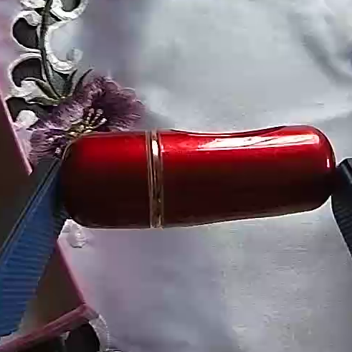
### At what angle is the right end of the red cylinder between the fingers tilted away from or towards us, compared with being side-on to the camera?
7 degrees away

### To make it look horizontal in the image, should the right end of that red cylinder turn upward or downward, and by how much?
turn it 3 degrees down

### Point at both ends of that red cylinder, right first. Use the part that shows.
(335, 166) and (59, 181)

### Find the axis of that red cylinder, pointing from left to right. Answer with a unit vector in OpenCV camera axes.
[1.00, -0.05, 0.06]

